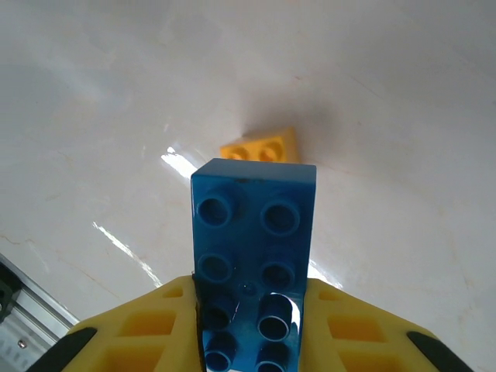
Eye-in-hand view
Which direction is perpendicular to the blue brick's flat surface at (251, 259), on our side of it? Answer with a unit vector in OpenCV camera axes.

(-0.17, 0.26, -0.95)

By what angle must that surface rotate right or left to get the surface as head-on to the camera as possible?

Turn it 11 degrees right

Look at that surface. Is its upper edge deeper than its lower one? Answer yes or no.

No

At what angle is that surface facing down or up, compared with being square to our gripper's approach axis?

11 degrees up

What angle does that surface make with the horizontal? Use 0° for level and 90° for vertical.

7 degrees

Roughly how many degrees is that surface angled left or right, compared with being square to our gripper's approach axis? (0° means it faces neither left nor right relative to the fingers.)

10 degrees left

